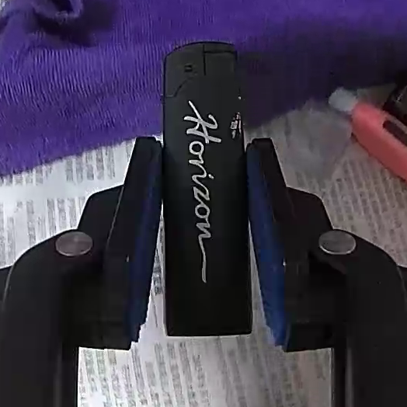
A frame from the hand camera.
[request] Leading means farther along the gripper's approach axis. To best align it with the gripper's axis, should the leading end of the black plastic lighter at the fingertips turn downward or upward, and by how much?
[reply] turn it downward by 43°
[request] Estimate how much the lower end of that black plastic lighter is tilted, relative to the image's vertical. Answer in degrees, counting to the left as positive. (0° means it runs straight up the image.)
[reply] -1
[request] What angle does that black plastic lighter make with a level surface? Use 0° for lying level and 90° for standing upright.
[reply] 5°
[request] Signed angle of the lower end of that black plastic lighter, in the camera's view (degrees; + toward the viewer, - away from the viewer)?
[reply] 13
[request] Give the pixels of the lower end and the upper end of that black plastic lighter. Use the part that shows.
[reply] [205, 336] and [201, 42]
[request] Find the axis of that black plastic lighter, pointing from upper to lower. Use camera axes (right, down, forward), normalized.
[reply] x=0.01, y=0.98, z=-0.18
